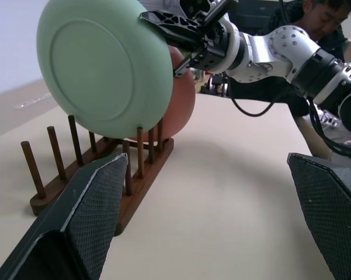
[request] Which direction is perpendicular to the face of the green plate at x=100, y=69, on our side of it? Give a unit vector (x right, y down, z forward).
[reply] (-0.33, 0.46, -0.82)
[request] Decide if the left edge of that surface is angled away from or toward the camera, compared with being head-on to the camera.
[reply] away
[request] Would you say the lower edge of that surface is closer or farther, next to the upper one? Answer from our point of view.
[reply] farther
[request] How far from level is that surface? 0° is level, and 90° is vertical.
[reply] 89°
